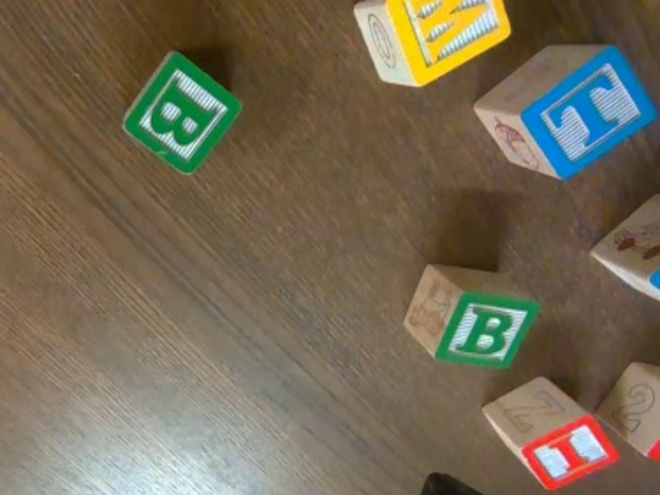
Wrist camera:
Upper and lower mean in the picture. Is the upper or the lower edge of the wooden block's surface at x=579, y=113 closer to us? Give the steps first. Normal (right, down, forward): [0.27, 0.32, -0.91]
Result: Upper
